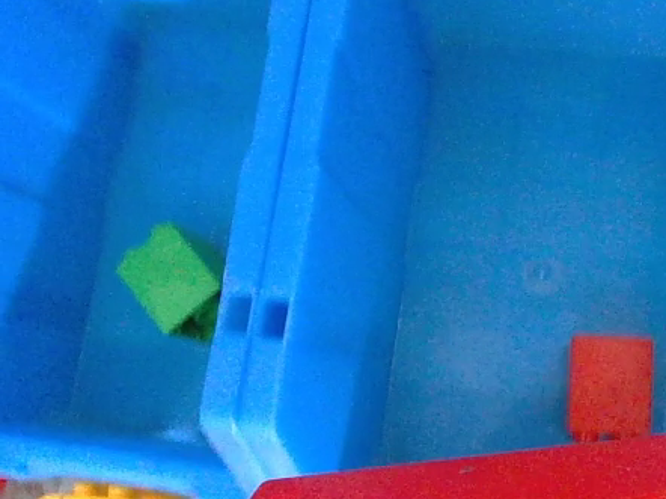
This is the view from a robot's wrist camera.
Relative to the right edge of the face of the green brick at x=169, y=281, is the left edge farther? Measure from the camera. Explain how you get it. Normal (right, down, forward): x=-0.31, y=-0.26, z=-0.91
Result: yes
